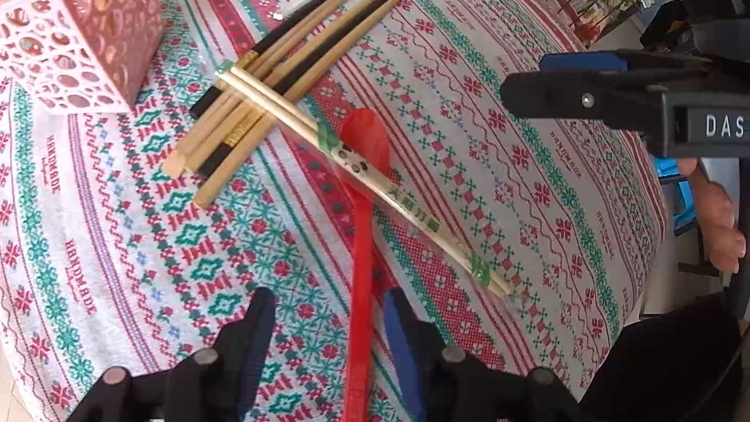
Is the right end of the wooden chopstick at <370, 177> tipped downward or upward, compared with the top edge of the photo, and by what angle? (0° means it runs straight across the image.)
downward by 39°
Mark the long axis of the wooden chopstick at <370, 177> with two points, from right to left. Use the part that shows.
<507, 296> and <224, 69>
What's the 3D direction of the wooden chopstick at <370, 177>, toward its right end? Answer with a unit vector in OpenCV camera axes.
x=0.78, y=0.63, z=0.09
